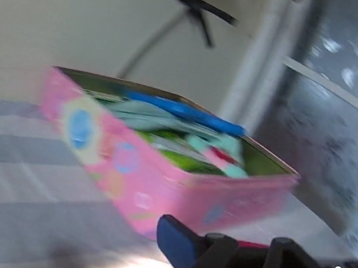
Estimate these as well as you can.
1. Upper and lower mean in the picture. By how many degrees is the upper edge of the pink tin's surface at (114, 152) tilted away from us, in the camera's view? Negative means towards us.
6
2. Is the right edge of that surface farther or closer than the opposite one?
Closer
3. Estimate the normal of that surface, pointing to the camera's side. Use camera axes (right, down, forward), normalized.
[-0.63, -0.10, -0.77]
